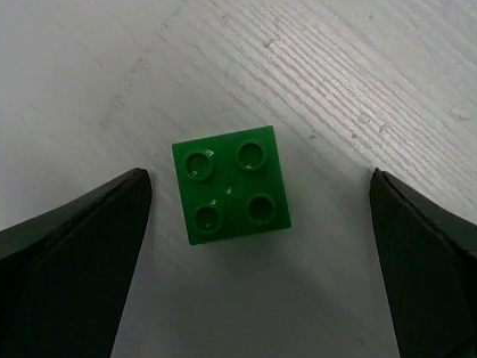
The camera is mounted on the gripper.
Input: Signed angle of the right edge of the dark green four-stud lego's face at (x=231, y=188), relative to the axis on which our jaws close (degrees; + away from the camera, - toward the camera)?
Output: -3
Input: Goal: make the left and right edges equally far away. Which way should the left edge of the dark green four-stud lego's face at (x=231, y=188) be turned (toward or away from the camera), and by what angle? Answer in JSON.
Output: {"turn": "toward", "degrees": 10}
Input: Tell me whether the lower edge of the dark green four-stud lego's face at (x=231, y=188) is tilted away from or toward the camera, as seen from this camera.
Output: Away
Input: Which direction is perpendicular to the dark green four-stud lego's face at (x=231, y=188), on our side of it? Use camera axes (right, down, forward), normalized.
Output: x=-0.15, y=0.12, z=-0.98
